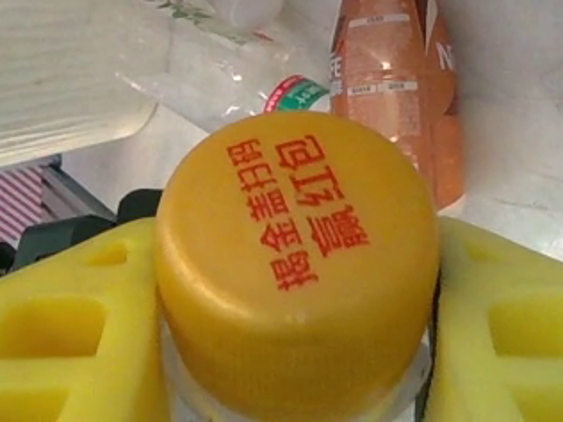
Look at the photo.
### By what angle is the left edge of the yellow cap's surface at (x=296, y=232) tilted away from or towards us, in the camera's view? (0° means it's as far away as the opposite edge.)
0 deg

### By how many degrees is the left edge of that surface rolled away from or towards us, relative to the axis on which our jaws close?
0 deg

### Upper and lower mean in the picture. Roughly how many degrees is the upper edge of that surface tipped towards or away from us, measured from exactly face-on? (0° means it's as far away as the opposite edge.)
away from us by 31 deg

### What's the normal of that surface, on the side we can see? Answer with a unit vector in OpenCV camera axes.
[-0.02, -0.54, -0.84]

